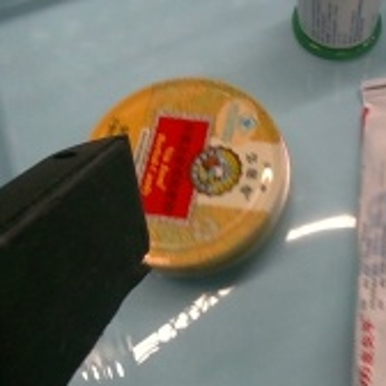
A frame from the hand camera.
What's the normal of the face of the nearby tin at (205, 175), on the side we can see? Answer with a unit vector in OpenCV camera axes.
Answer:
[-0.26, -0.35, -0.90]
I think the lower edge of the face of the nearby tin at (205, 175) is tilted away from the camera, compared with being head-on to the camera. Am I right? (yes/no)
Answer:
No.
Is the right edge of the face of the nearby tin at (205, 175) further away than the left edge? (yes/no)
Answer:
No.
